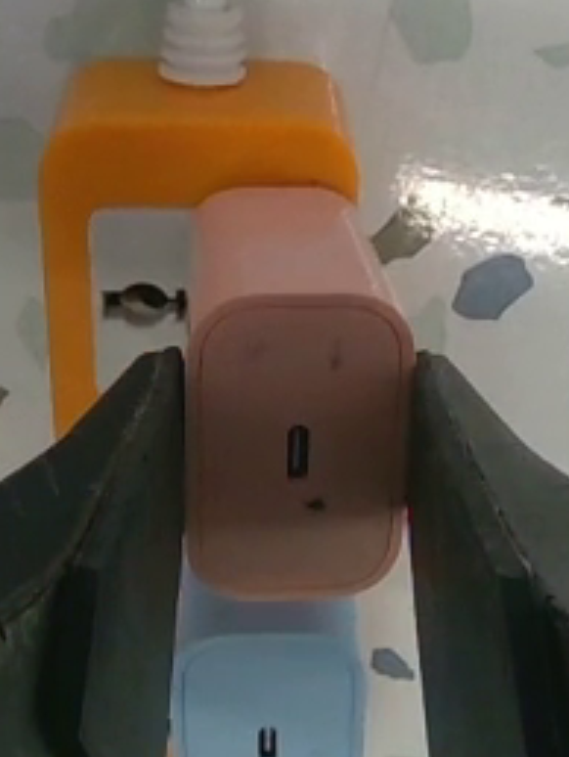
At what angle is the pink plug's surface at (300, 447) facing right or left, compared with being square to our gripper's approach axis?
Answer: right by 5 deg
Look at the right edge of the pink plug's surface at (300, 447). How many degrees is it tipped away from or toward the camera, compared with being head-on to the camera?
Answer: away by 5 deg
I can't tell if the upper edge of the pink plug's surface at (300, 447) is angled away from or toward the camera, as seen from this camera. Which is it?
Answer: toward
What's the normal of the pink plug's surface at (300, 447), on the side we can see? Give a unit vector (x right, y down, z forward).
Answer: (0.06, 0.43, -0.90)
